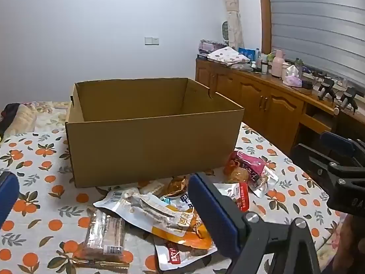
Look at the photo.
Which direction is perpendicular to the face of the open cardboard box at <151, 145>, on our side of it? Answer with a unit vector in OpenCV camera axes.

(0.42, 0.52, -0.75)

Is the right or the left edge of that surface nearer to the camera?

The left edge

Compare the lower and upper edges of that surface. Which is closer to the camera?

The upper edge

